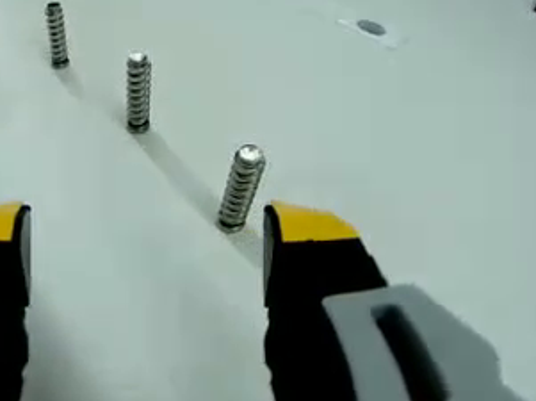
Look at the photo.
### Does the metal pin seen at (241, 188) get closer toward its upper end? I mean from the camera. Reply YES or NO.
YES

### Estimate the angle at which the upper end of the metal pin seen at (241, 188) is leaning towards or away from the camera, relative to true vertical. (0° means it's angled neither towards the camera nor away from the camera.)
1° away

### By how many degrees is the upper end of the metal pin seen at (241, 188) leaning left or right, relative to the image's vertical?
17° right

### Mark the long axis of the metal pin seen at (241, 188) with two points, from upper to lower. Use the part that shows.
(253, 145) and (226, 232)

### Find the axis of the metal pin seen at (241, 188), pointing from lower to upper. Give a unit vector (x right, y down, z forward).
x=0.23, y=-0.61, z=-0.76

